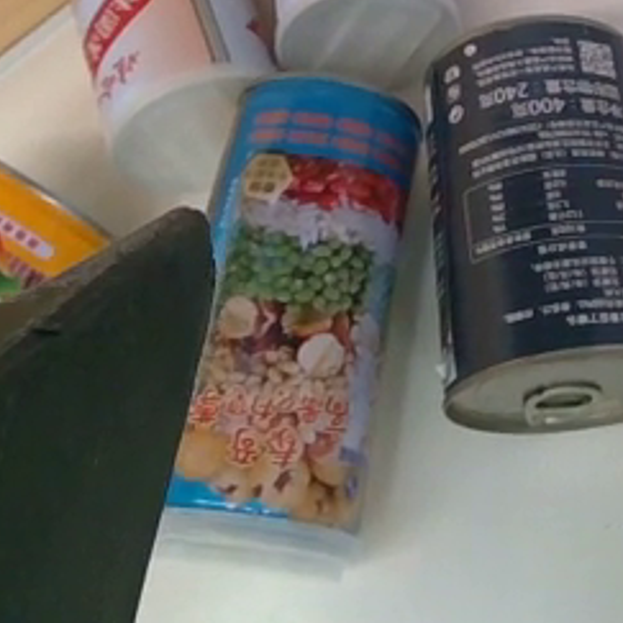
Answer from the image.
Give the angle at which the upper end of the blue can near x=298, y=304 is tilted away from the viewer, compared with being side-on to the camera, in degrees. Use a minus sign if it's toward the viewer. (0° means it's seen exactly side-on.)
18
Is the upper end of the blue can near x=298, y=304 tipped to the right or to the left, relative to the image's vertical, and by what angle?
Right by 5°.
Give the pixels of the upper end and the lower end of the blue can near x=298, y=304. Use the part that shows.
x=317, y=76 and x=277, y=550
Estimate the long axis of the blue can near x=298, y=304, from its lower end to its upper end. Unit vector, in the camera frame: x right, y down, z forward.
(0.06, -0.96, 0.29)
